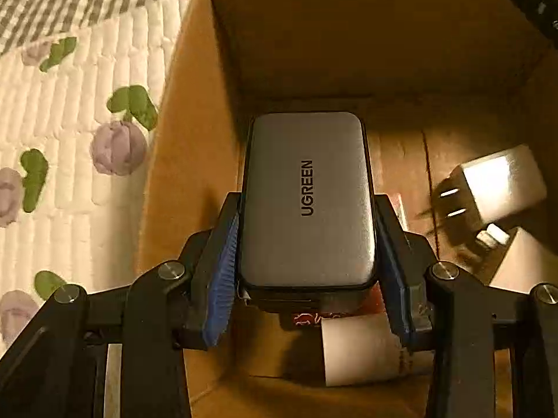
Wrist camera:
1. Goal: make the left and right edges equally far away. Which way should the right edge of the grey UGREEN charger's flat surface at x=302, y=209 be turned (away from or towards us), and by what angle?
turn it away from us by 3 degrees
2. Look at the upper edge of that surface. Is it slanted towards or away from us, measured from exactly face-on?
away from us
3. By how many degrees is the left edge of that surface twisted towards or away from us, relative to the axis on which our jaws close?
away from us by 3 degrees
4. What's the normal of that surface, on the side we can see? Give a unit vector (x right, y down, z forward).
[-0.10, -0.38, -0.92]
